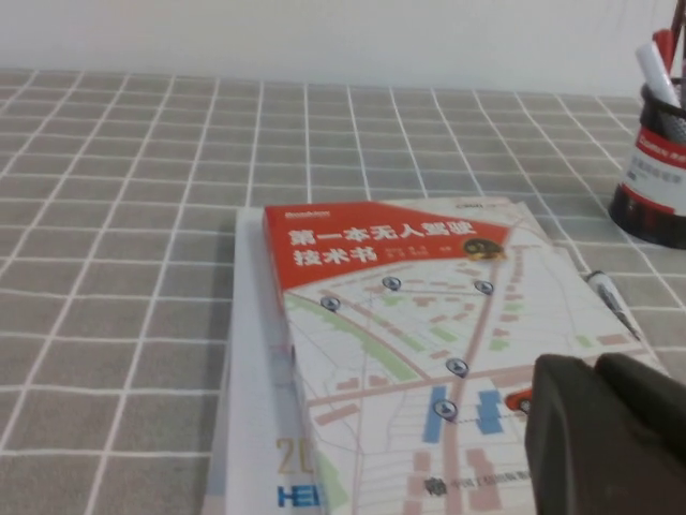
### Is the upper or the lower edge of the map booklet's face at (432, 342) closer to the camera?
lower

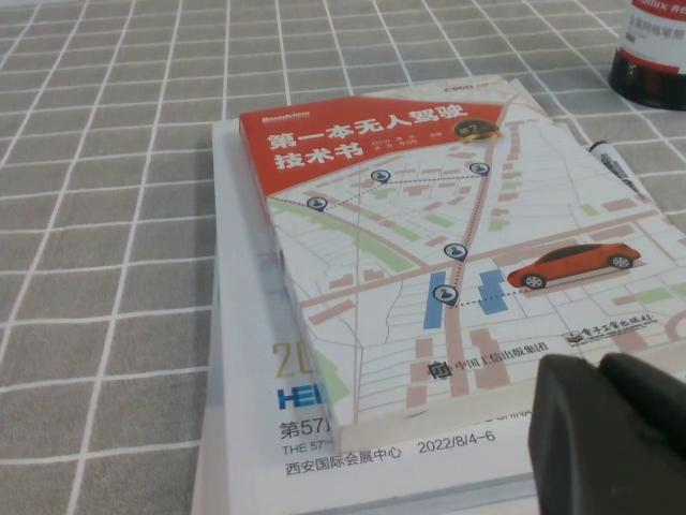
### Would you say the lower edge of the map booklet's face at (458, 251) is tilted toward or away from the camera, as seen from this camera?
toward

